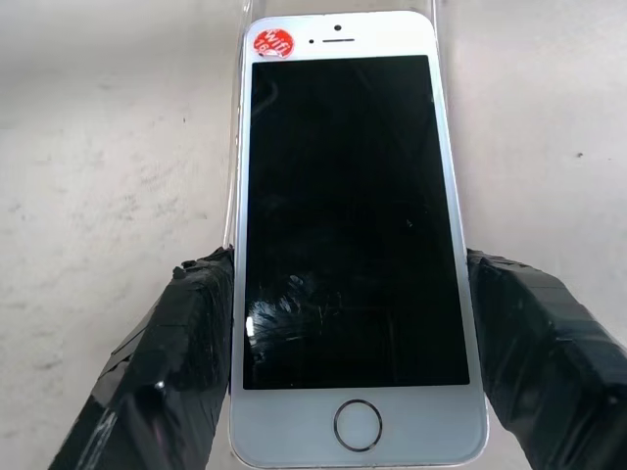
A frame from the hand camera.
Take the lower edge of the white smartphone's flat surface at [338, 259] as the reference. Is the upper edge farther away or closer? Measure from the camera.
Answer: farther away
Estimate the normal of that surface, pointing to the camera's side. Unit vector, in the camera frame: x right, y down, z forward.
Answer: (-0.04, -0.30, -0.95)
